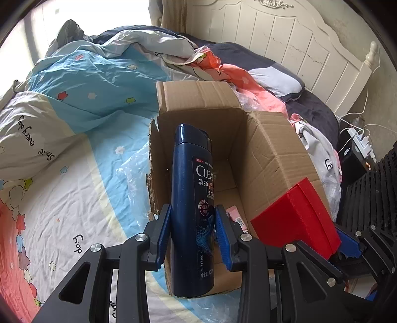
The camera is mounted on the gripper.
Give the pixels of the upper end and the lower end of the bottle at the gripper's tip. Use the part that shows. (193,123) and (191,297)
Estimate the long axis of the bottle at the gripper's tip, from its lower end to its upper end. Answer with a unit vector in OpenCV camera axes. [0.00, -0.91, 0.41]
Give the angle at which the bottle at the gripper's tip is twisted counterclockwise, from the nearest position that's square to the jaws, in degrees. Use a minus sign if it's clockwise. -1
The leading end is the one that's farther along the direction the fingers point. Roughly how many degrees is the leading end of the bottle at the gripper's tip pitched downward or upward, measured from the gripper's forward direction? 54° up.
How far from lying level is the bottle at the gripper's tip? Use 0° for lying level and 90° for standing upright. 9°.
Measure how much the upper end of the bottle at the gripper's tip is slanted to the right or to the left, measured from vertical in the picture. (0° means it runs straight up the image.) 1° right.
